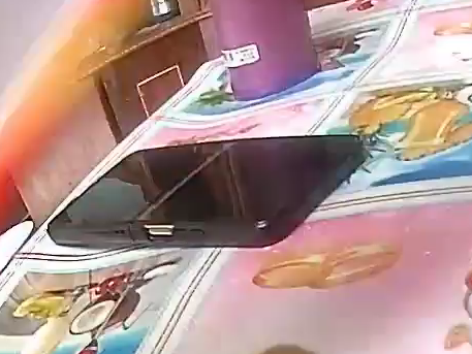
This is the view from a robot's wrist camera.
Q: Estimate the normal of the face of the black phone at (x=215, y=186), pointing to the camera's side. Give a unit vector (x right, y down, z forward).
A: [-0.33, -0.85, -0.40]
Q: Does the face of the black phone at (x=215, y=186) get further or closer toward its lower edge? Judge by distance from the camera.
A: closer
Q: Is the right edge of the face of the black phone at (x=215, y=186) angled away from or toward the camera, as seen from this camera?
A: toward the camera
